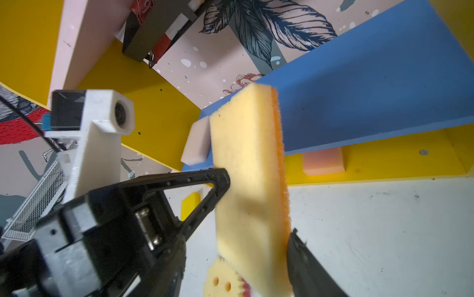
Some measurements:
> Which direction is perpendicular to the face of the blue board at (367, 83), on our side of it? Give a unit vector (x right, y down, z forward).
(-0.61, -0.45, -0.65)
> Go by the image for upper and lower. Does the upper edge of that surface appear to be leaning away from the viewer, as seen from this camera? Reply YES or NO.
YES
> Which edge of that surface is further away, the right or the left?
Left
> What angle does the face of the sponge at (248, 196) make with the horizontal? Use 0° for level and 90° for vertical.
34°
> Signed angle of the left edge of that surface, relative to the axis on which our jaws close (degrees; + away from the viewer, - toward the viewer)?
60
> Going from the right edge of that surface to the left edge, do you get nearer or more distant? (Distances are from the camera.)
More distant
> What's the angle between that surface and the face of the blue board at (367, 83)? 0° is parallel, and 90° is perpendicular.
34°
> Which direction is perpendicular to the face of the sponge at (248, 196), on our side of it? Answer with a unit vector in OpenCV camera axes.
(-0.86, 0.06, -0.50)
